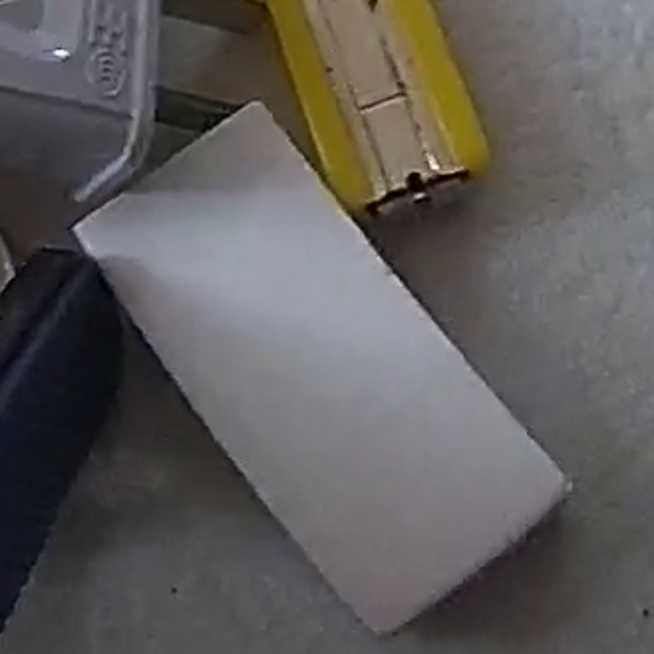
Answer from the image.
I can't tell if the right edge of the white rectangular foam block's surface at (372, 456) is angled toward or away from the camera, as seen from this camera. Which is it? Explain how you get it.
Normal (right, down, forward): [-0.18, 0.02, -0.98]
Result: toward

